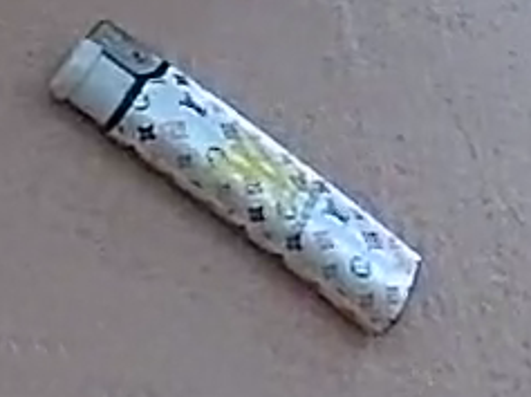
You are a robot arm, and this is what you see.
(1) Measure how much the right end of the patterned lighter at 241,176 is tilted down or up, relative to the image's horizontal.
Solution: 38 degrees down
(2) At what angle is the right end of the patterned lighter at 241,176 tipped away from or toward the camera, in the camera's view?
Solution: 6 degrees away from the camera
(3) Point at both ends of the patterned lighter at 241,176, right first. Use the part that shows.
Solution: 408,312 and 67,47
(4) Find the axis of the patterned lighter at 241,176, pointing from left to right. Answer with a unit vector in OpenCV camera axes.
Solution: x=0.79, y=0.61, z=0.12
